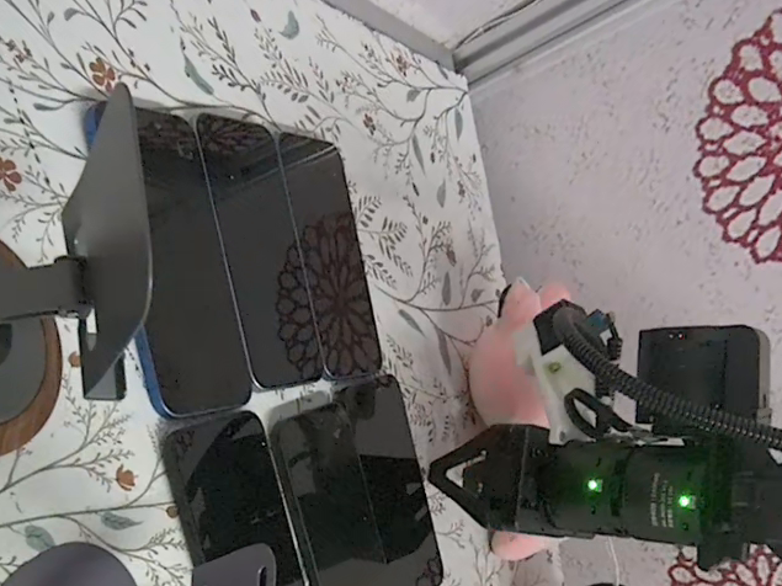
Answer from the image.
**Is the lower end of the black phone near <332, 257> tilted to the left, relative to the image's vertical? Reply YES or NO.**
NO

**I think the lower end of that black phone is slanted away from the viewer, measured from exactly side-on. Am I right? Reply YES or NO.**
NO

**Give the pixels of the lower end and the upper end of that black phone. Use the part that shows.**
<357, 377> and <305, 127>

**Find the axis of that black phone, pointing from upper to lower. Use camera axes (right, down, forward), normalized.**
(0.22, 0.97, -0.14)

